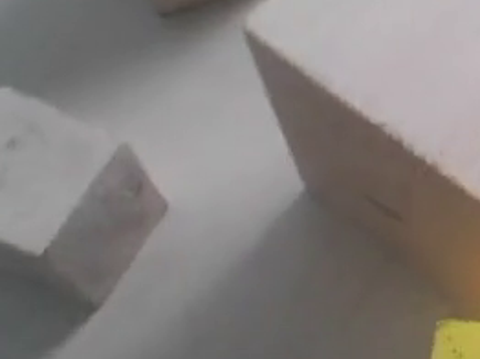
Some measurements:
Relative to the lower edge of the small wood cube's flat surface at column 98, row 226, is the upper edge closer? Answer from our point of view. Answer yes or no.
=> yes
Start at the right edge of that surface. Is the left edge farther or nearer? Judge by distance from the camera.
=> nearer
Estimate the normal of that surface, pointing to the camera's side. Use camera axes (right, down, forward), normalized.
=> (0.83, 0.36, -0.43)
